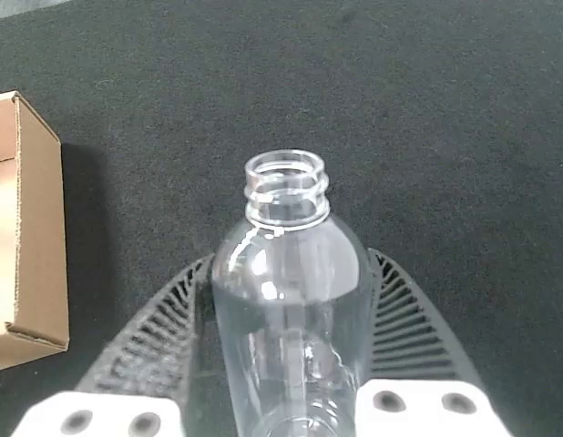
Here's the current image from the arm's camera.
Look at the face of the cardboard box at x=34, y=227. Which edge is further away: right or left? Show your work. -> Normal (right, down, forward): [0.96, -0.29, 0.07]
Result: right
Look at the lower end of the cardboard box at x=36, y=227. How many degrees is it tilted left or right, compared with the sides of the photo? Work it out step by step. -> Ends: lower x=38, y=363; upper x=35, y=94
Result: right by 1 degree
